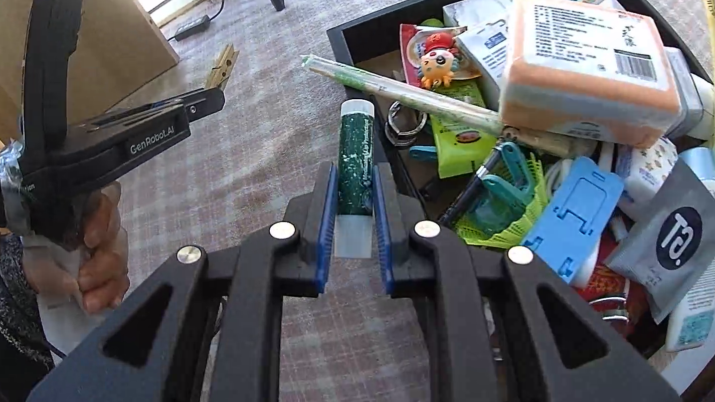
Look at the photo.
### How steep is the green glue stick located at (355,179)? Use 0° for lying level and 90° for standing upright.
6°.

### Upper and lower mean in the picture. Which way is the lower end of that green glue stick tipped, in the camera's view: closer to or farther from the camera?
Closer.

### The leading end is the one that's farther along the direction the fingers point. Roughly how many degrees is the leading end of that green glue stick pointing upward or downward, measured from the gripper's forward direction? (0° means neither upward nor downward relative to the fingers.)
48° up.

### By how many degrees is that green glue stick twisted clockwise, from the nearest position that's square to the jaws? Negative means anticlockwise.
1

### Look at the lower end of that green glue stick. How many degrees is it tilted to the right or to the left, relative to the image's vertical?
1° left.

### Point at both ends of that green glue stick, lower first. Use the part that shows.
(354,258) and (357,99)

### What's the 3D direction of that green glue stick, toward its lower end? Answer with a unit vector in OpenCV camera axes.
(-0.02, 0.99, -0.12)

